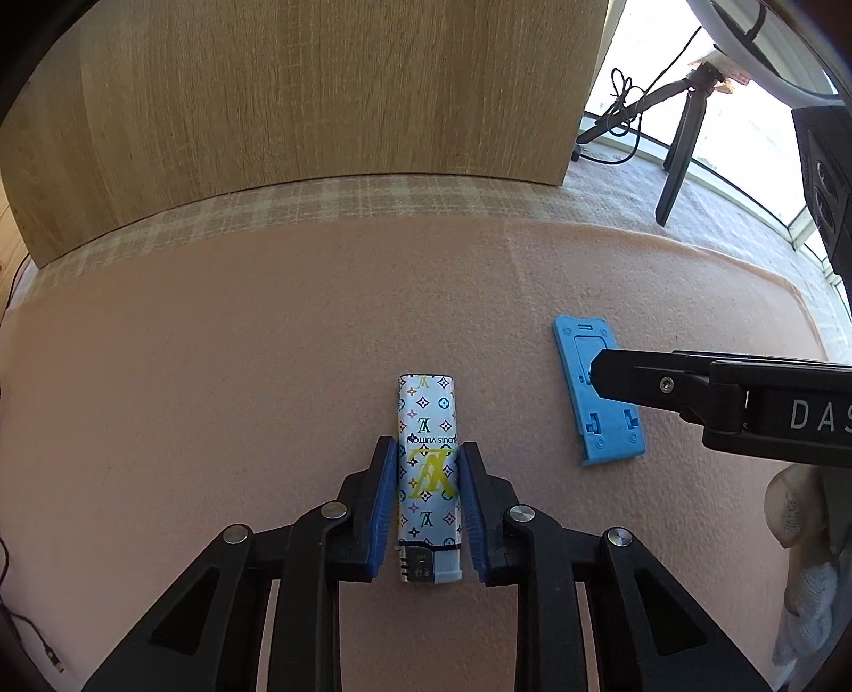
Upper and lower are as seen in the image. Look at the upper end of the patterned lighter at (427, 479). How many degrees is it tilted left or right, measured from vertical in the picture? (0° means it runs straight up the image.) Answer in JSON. {"direction": "none", "degrees": 0}
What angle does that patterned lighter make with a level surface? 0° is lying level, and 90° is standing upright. 0°
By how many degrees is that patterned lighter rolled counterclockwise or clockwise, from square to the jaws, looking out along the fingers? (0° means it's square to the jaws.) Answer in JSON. {"direction": "none", "degrees": 0}
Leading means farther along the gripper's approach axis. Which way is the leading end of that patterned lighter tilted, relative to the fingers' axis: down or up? up
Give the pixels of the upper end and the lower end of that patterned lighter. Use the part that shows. (427, 374) and (428, 583)
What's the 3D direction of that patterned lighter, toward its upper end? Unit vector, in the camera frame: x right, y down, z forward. (0.00, -0.88, 0.48)
